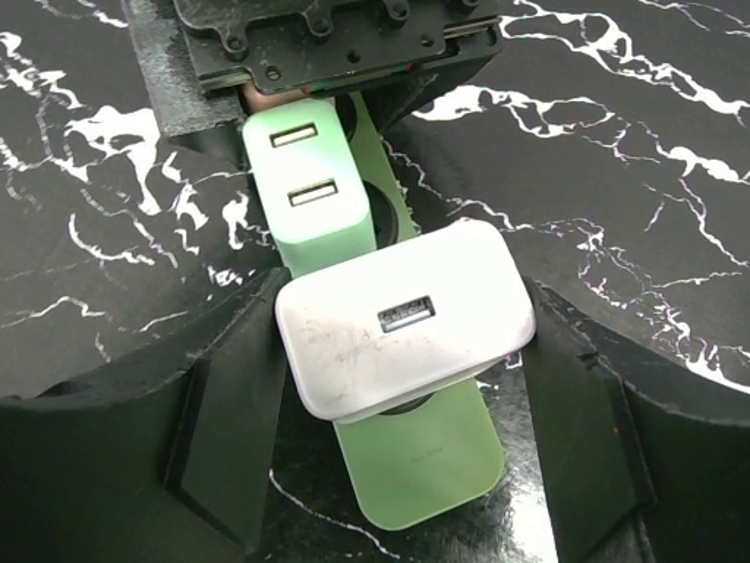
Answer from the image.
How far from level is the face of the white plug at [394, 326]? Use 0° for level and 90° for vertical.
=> 3 deg
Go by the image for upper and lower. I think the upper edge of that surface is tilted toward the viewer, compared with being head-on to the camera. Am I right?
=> no
